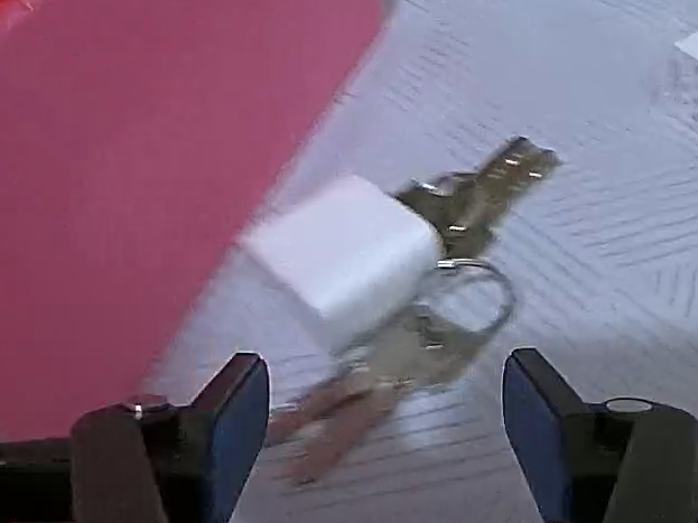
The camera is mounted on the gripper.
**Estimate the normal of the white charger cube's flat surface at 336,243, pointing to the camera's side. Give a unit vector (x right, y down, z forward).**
x=-0.16, y=-0.66, z=-0.74

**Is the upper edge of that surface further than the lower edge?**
yes

